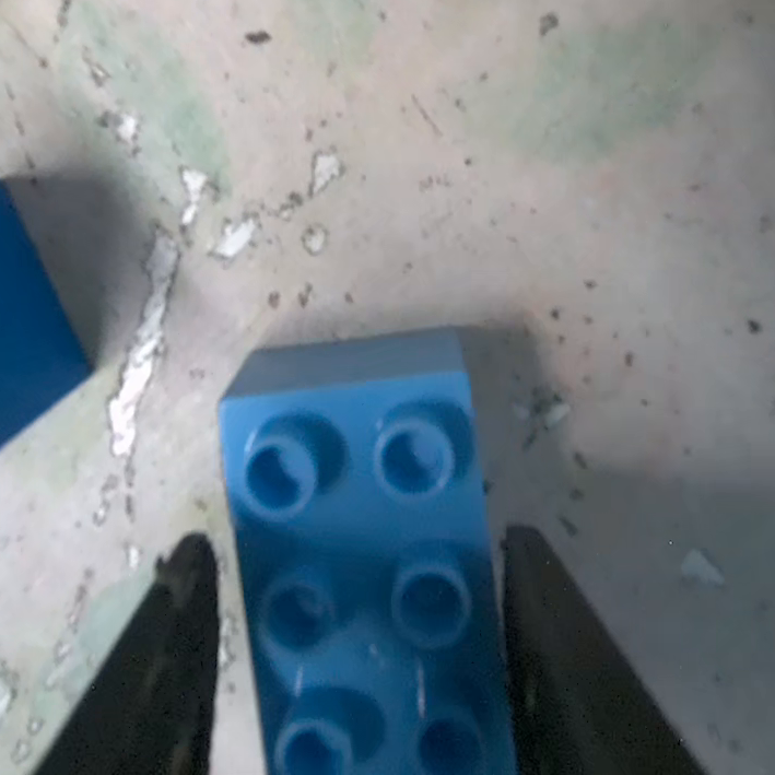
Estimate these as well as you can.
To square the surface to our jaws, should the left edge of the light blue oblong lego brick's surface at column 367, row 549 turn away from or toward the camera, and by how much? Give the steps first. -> Normal (right, down, forward): [-0.03, 0.28, -0.96]
Line between the fingertips: [1.00, 0.00, 0.06]
Result: Turn it 5° toward the camera.
